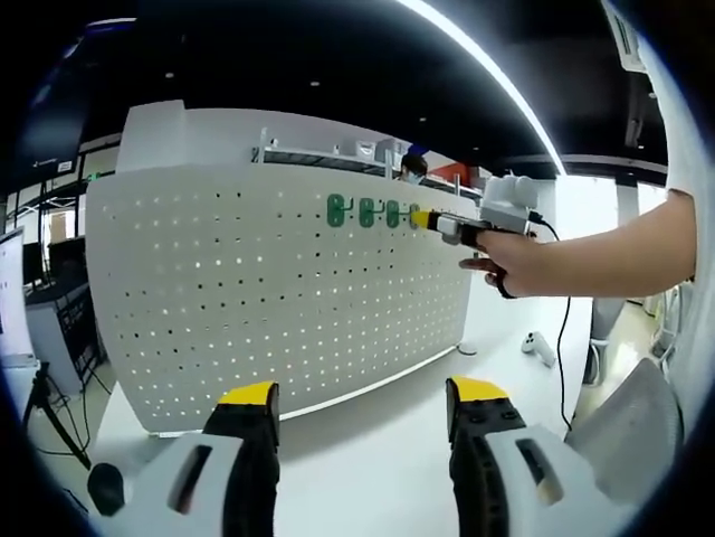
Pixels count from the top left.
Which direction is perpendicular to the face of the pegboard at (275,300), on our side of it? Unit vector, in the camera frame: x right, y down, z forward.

x=0.54, y=0.16, z=-0.83

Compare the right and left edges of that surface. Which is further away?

right

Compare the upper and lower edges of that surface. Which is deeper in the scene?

lower

